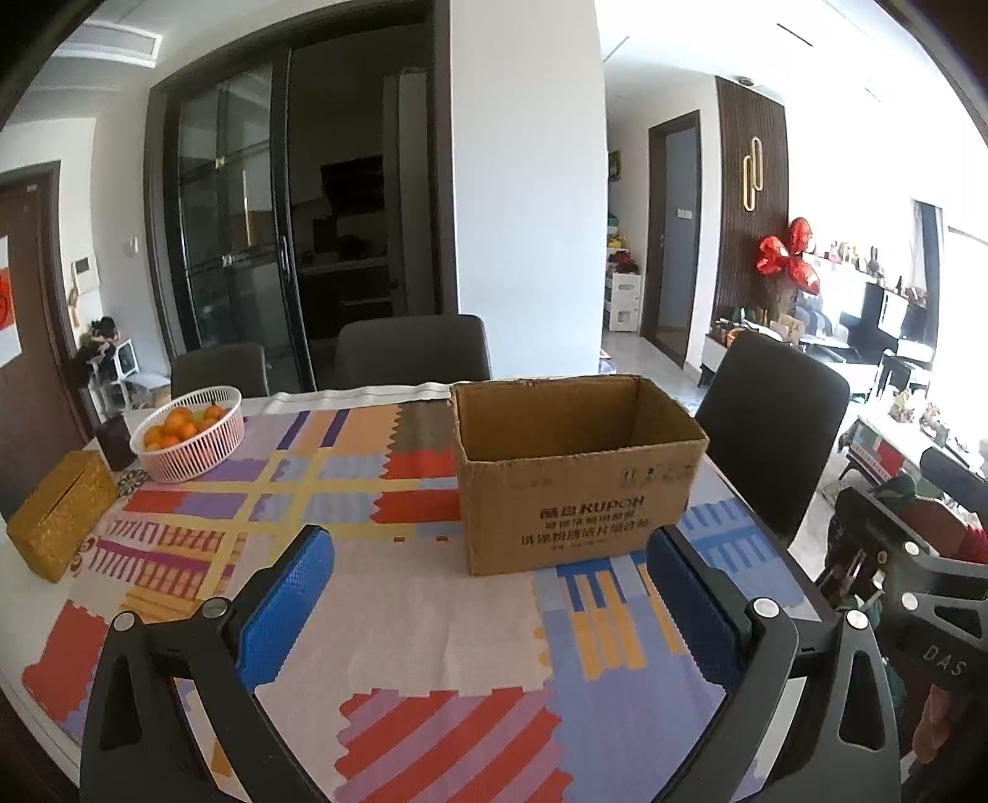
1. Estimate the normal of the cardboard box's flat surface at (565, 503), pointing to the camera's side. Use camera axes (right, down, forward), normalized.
[0.12, 0.47, -0.87]
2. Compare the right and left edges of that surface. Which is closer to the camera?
the left edge
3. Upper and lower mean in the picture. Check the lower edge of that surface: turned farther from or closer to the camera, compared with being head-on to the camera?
farther from the camera
